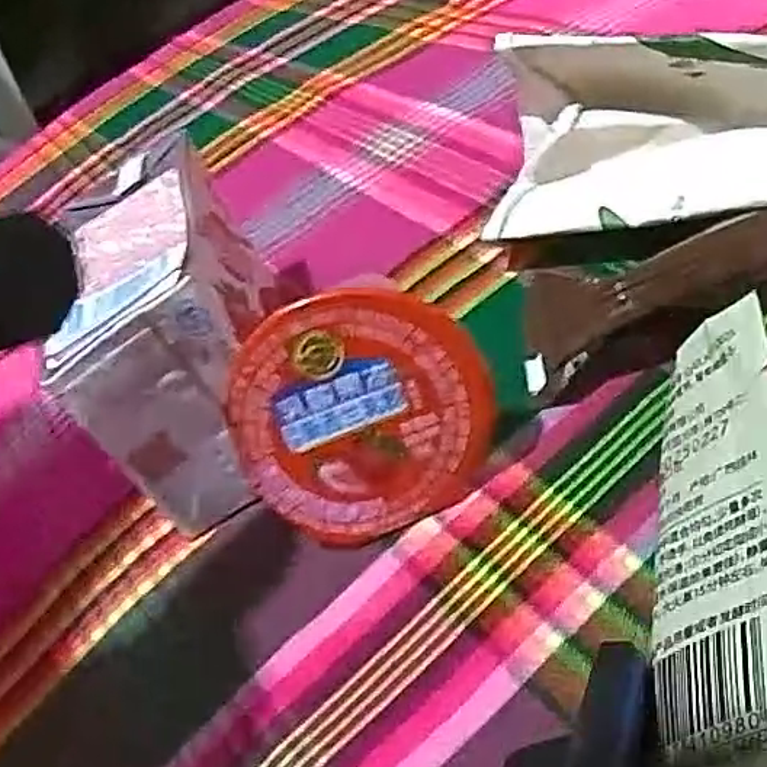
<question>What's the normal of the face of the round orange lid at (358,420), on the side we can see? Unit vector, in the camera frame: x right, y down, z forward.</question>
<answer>x=-0.02, y=0.40, z=-0.92</answer>
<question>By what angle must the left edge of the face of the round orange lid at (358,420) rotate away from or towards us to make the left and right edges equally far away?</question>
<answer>Turn it 3 degrees towards us.</answer>
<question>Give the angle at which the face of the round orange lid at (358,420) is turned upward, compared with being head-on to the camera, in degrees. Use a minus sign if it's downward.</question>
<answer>-26</answer>
